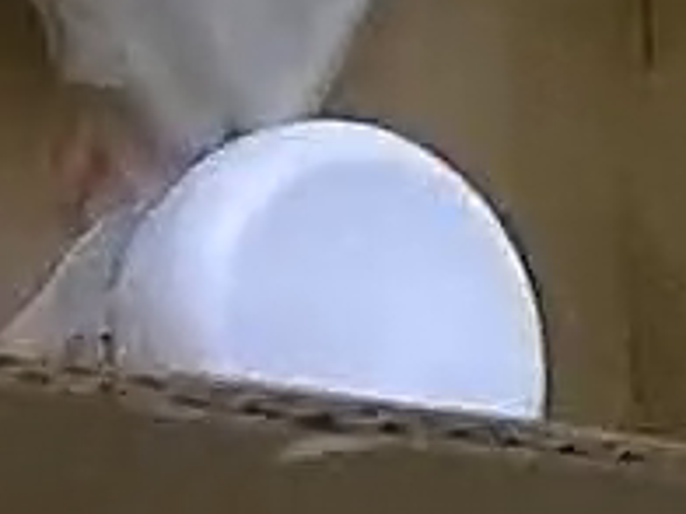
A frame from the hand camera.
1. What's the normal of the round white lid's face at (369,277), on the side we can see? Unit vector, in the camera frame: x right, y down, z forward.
(0.55, -0.23, -0.80)
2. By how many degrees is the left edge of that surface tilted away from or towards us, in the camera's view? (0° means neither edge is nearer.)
35° towards
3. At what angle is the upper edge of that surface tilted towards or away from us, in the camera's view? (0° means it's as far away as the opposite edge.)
16° away
